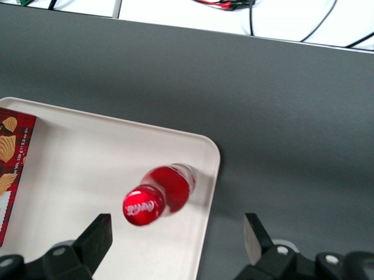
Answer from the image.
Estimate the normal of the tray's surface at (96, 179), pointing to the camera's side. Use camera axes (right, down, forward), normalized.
(-0.09, -0.08, -0.99)
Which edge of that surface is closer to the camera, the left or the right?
the right edge
